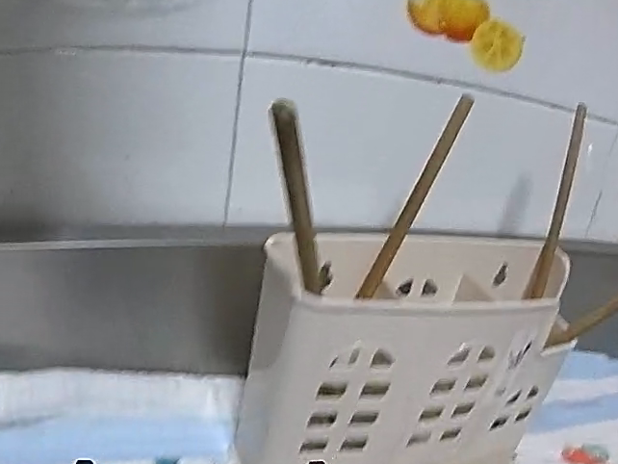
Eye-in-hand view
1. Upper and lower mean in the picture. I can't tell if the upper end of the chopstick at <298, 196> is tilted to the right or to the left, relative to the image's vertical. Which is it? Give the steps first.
Ends: upper <280, 99>; lower <313, 295>
Result: To the left
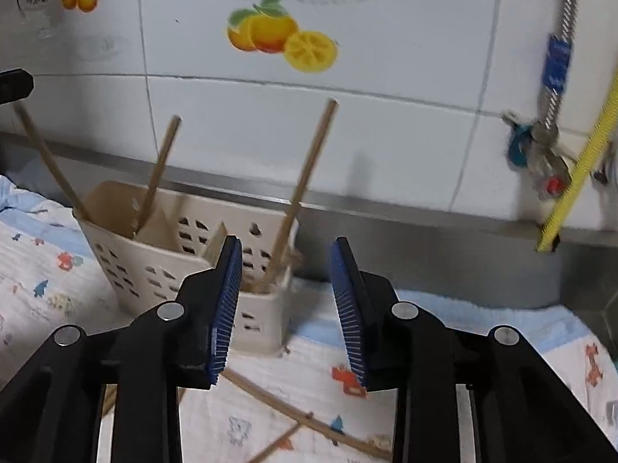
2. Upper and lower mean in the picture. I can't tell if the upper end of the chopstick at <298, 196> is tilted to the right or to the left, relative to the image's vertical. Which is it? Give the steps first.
Ends: upper <333, 98>; lower <261, 294>
Result: To the right
